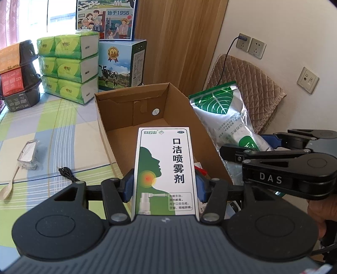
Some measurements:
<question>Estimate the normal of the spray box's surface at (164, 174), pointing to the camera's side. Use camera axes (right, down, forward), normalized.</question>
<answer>[0.02, -0.62, -0.79]</answer>
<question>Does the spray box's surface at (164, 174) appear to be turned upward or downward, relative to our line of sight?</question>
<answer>Up.</answer>
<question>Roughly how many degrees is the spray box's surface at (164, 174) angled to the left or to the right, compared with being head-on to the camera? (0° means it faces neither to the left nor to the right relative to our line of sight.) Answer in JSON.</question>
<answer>{"direction": "none", "degrees": 0}</answer>
